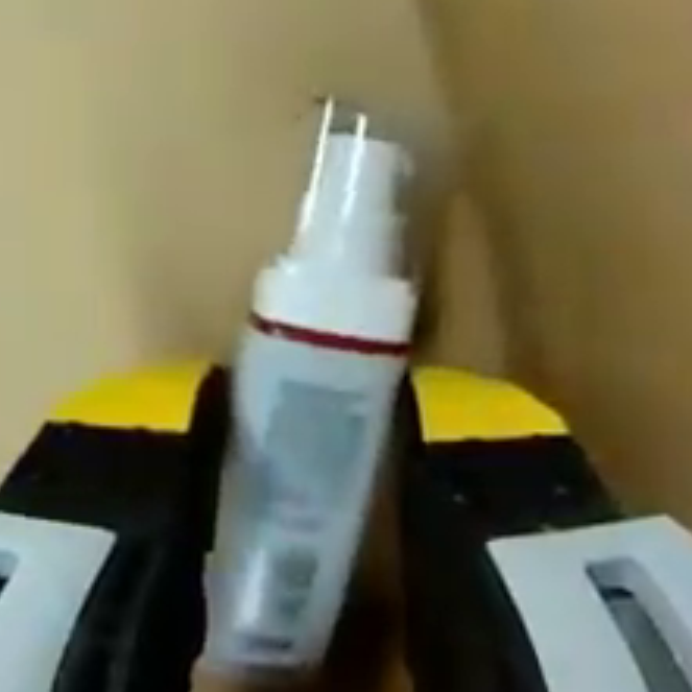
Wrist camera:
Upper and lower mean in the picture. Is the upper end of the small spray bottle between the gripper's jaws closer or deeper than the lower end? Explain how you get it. Ends: upper 375,112; lower 252,682
Axis, lower to upper (right, down, forward): x=0.19, y=-0.97, z=-0.12
Result: Closer.
